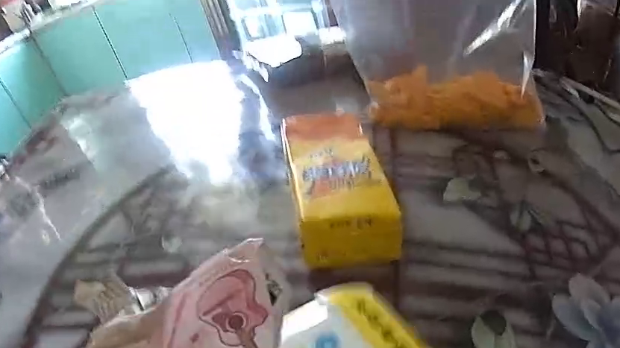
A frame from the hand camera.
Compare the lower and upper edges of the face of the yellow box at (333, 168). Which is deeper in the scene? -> upper
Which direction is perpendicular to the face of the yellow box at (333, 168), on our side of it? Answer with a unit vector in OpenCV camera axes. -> x=-0.13, y=-0.84, z=-0.52
